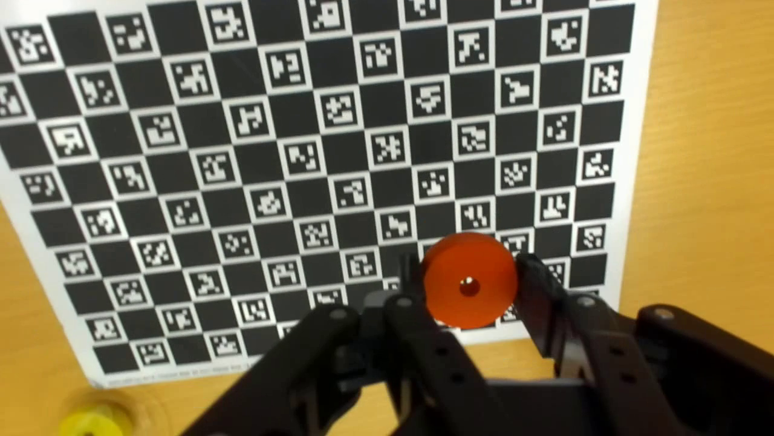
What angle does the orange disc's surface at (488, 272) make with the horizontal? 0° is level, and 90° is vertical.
6 degrees
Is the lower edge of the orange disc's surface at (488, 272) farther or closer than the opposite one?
farther
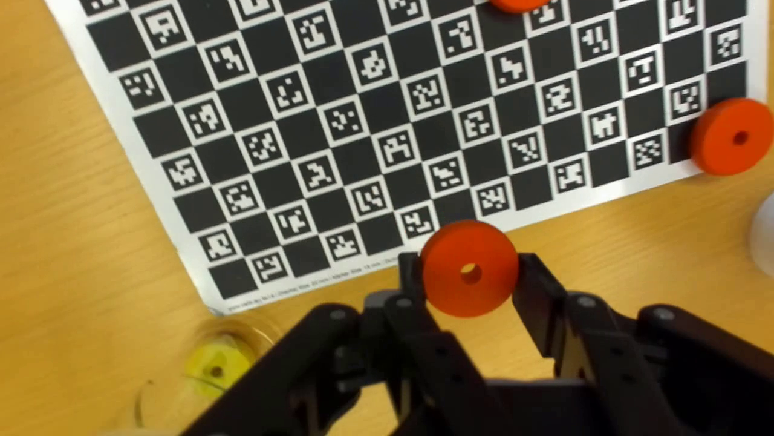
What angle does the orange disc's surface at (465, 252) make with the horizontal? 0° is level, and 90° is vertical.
10 degrees
